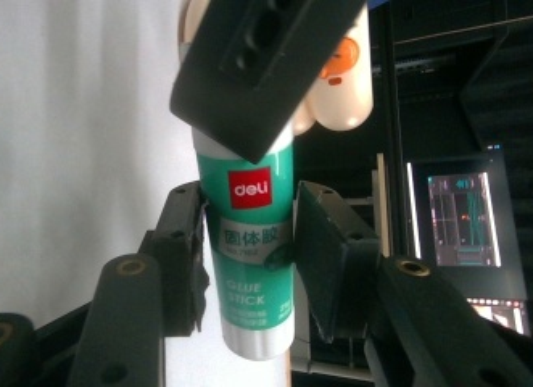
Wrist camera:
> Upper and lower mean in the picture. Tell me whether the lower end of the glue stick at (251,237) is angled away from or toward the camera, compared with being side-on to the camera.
away
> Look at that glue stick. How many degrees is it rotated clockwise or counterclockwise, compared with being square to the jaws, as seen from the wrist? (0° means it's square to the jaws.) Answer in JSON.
{"direction": "counterclockwise", "degrees": 7}
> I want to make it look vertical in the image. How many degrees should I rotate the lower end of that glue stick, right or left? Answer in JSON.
{"turn": "left", "degrees": 5}
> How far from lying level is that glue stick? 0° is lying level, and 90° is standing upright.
7 degrees
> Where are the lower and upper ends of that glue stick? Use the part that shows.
(262,359) and (241,124)
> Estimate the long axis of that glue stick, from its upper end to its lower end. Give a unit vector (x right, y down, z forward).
(0.06, 0.91, 0.41)
